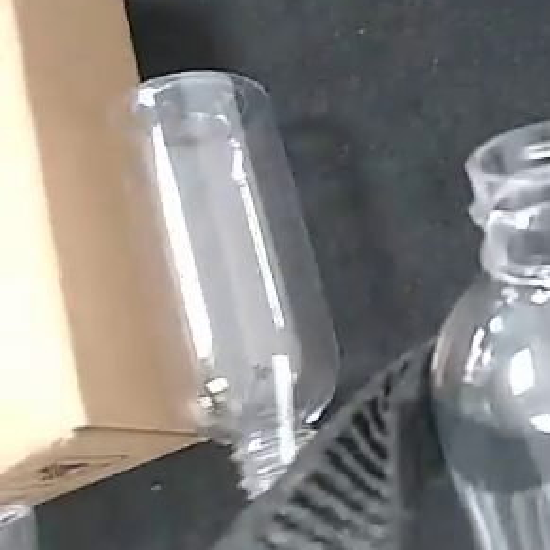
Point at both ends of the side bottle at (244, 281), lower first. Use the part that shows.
(291, 485) and (193, 71)

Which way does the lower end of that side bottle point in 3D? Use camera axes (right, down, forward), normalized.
[0.21, 0.94, -0.28]

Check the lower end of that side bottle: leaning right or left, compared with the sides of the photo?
Right.

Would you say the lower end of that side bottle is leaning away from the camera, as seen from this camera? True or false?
False.

